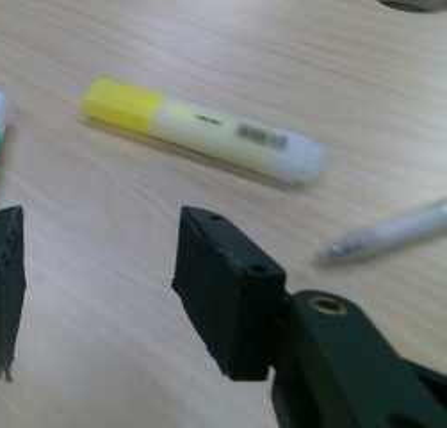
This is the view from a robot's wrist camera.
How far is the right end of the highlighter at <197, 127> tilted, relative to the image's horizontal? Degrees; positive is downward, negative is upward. 18
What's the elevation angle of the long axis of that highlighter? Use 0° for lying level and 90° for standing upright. 1°
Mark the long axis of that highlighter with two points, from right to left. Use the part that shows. <322, 169> and <86, 91>
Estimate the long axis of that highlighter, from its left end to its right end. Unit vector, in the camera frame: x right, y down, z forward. (0.92, 0.40, -0.02)
